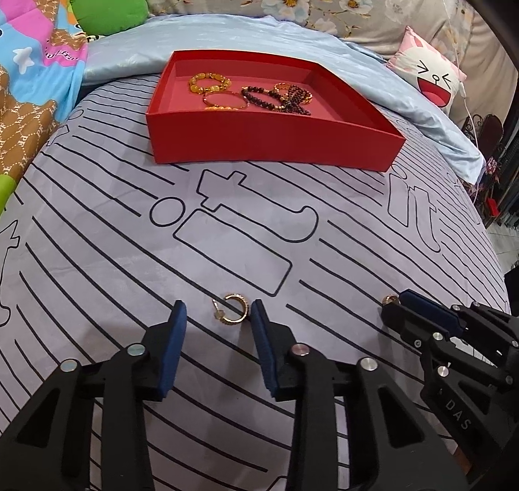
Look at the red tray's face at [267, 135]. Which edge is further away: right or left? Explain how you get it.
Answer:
Normal (right, down, forward): (0.16, 0.88, -0.46)
Result: right
